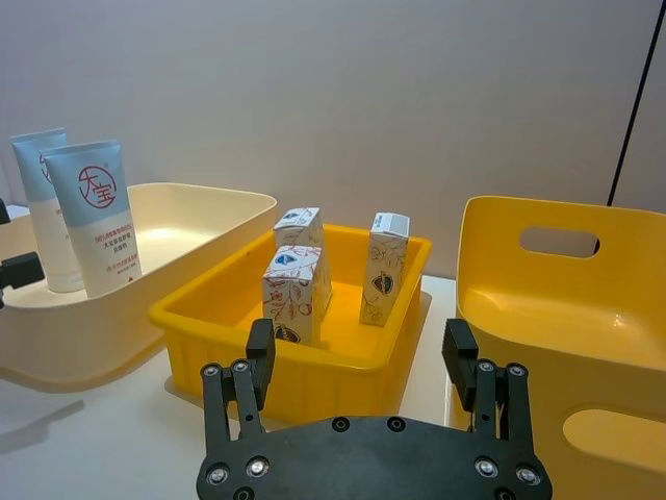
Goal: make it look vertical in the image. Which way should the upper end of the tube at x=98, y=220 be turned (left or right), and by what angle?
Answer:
Turn it 15° right.
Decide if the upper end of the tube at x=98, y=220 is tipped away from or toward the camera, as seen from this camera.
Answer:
Toward the camera.
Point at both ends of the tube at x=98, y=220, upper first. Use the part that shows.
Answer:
x=78, y=144 and x=117, y=291
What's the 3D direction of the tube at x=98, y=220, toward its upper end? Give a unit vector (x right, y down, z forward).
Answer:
x=0.02, y=-0.89, z=-0.46
